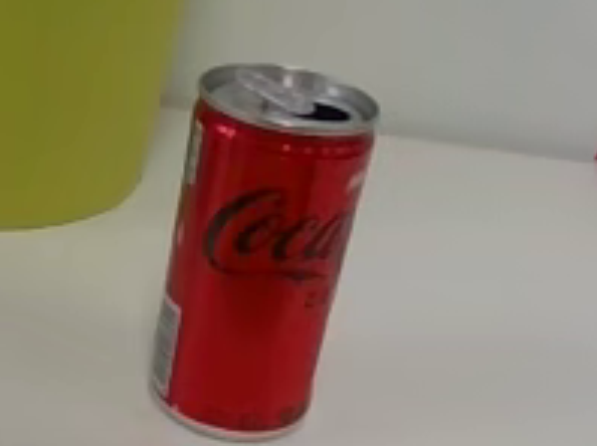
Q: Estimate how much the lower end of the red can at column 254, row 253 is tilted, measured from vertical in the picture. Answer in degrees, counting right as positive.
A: -12
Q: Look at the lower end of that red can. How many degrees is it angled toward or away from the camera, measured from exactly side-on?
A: away by 26°
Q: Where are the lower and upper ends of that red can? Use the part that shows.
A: column 216, row 434 and column 293, row 69
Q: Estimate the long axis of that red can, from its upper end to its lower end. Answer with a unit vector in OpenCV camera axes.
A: (-0.20, 0.89, 0.40)
